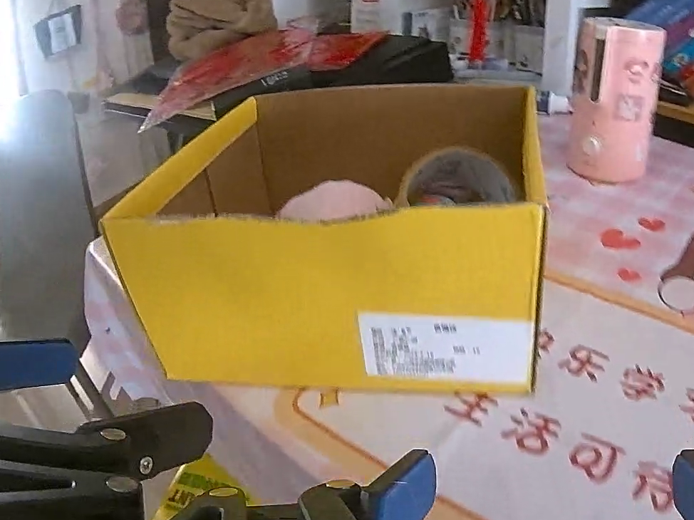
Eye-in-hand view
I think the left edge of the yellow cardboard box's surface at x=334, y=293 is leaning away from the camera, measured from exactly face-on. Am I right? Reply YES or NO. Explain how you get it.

Normal (right, down, forward): x=-0.24, y=0.55, z=-0.80
Result: YES

